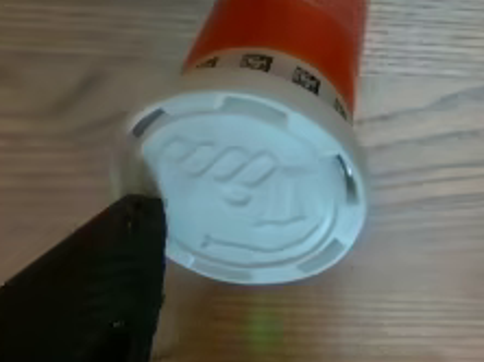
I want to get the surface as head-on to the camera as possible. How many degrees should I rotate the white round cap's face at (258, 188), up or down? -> turn it 44 deg up
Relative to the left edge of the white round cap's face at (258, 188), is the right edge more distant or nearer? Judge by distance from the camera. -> nearer
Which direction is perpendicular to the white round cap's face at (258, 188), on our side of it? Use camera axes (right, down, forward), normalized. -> (-0.15, 0.69, -0.71)
